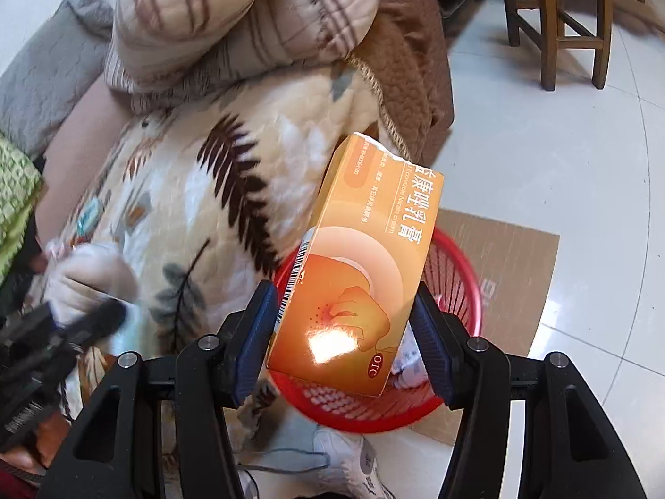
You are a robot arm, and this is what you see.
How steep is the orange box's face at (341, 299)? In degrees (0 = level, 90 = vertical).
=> 35°.
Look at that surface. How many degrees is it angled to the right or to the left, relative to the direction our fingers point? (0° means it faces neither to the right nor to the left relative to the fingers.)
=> 11° right.
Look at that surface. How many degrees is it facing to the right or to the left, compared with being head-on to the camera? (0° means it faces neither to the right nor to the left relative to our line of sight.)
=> 9° right.
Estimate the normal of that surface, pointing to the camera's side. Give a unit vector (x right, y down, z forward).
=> [0.13, -0.15, -0.98]
